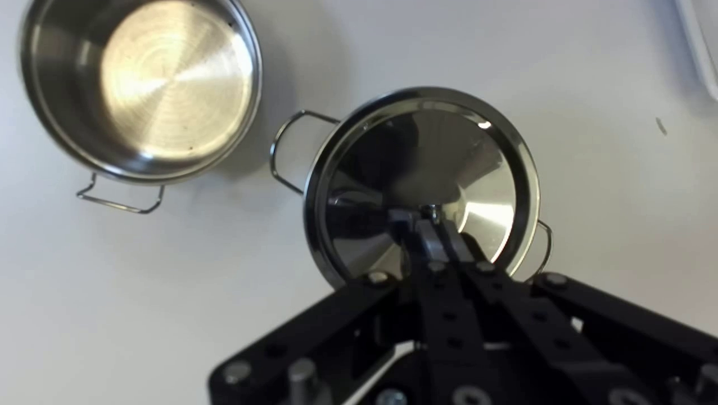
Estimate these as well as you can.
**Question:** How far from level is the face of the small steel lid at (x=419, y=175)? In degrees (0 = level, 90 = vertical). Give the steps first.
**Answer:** Normal (right, down, forward): (0.16, 0.15, -0.98)
Up: (0.11, 0.17, -0.98)
Result: 4°

